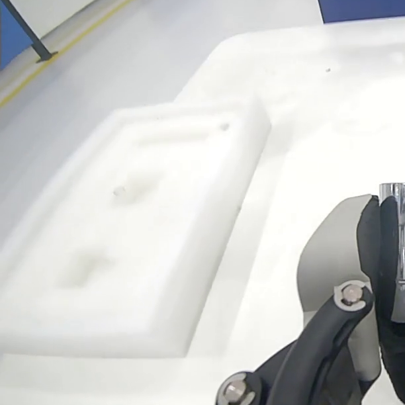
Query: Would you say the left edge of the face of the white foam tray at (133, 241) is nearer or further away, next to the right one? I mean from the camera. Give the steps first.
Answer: Normal (right, down, forward): [-0.51, -0.67, -0.55]
Result: Further away
